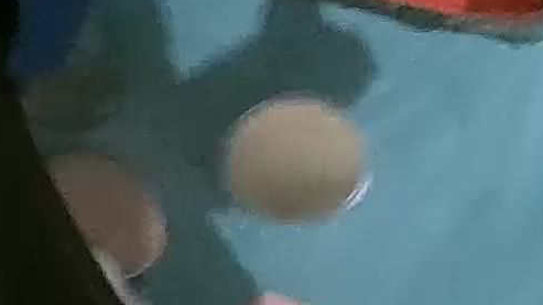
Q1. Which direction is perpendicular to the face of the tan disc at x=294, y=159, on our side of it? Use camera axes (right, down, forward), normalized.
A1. x=-0.04, y=-0.04, z=-1.00

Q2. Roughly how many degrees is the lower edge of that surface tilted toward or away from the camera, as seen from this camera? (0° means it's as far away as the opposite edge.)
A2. 2° toward

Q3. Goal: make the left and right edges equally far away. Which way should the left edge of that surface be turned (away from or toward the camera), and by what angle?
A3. turn it 1° toward the camera

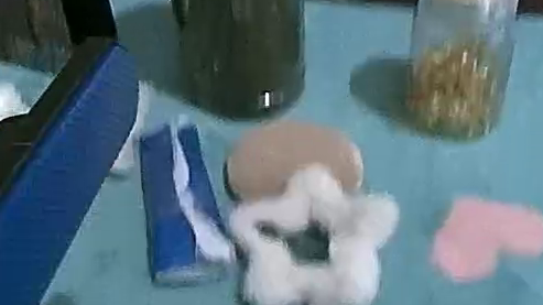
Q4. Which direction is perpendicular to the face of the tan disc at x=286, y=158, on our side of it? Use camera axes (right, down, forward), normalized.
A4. x=-0.06, y=-0.64, z=-0.77

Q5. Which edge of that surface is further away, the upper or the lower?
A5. upper

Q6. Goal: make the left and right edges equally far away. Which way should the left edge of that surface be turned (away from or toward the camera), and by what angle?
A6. turn it 4° toward the camera

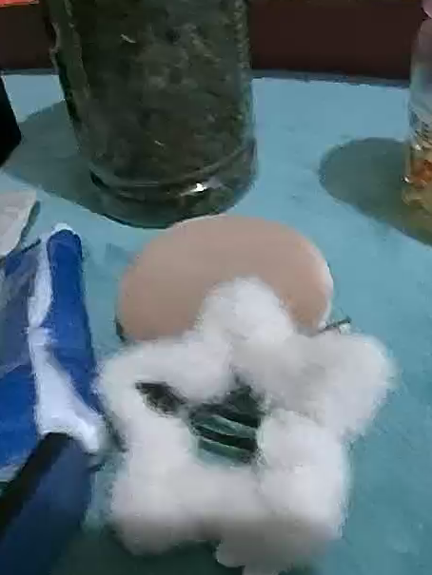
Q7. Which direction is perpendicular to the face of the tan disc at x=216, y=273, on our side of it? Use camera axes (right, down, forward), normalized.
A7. x=-0.15, y=-0.65, z=-0.74

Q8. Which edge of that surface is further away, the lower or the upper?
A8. upper

